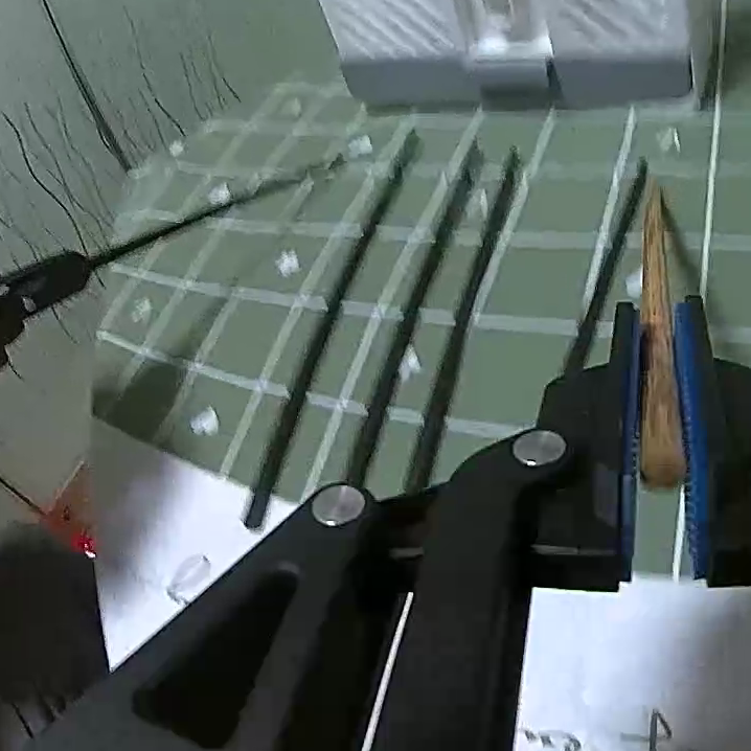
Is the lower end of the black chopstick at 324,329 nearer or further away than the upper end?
nearer
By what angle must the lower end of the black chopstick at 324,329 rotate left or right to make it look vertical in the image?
turn it right by 23 degrees
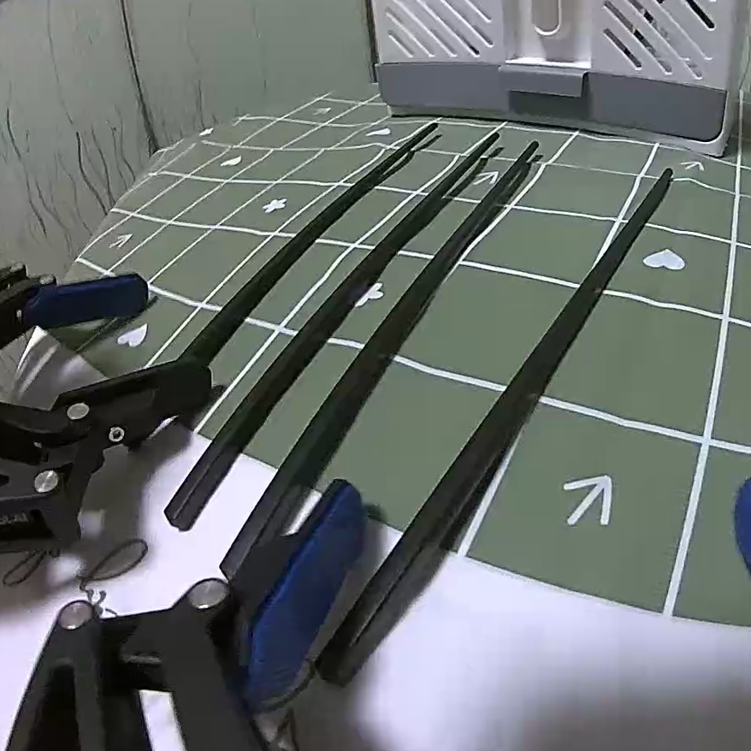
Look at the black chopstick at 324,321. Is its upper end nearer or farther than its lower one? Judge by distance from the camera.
farther
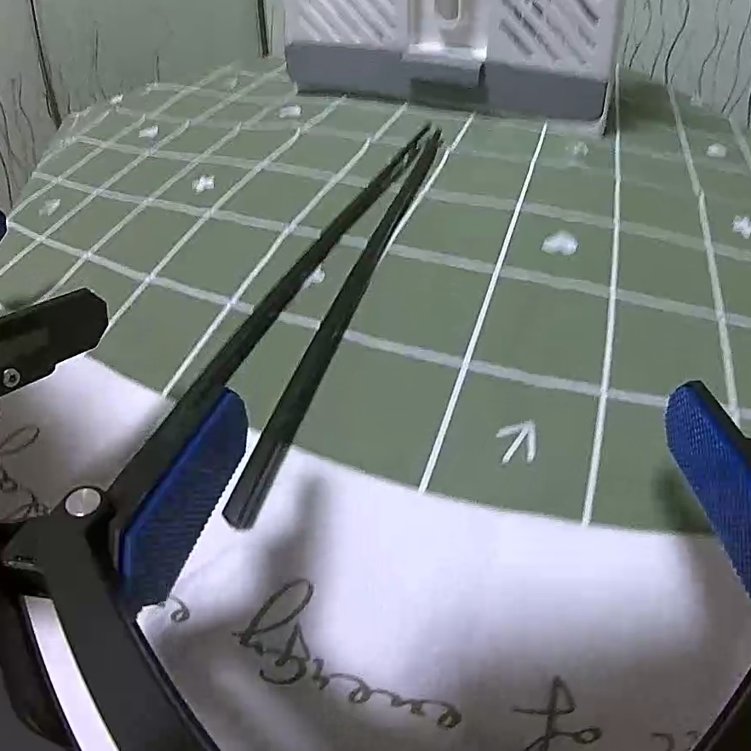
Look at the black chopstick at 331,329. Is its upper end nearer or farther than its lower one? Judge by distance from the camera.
farther
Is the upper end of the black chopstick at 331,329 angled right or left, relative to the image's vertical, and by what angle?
right by 28 degrees
